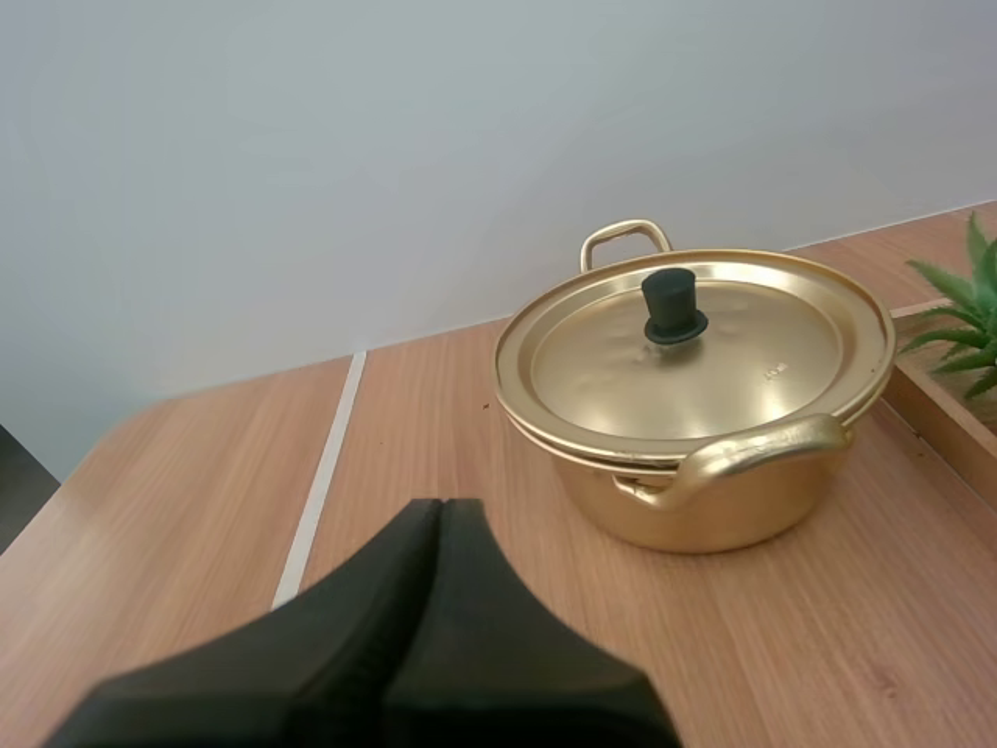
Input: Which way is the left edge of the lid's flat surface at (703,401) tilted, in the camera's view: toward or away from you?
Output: away
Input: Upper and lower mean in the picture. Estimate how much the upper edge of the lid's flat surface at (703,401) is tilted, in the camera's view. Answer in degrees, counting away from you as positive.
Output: 53
